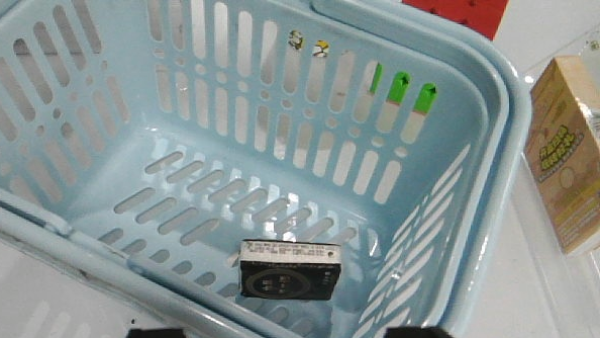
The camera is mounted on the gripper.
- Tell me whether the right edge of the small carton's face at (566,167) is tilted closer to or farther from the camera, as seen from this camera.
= closer
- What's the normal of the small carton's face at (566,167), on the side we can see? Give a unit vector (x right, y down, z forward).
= x=-0.99, y=0.01, z=-0.16
